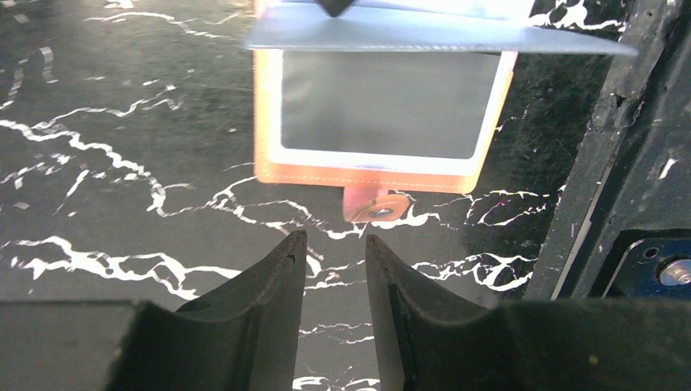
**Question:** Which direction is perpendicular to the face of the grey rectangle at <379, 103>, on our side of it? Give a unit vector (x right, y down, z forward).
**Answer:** [0.03, 0.53, -0.84]

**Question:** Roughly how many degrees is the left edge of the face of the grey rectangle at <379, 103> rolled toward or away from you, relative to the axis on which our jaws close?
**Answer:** Toward by 1°

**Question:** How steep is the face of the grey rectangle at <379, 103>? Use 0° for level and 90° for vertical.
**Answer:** 4°

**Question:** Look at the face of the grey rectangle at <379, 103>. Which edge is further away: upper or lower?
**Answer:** Lower

